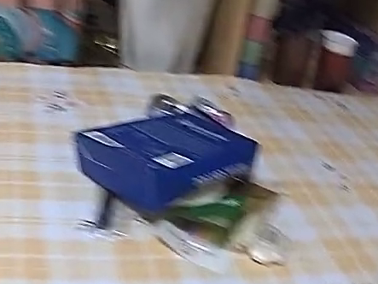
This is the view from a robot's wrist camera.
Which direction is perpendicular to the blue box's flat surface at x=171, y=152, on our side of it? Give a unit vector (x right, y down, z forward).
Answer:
(0.12, -0.92, -0.38)
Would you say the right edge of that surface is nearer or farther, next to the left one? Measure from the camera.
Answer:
Farther
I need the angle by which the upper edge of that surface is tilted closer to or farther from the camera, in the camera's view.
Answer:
Farther by 66 degrees
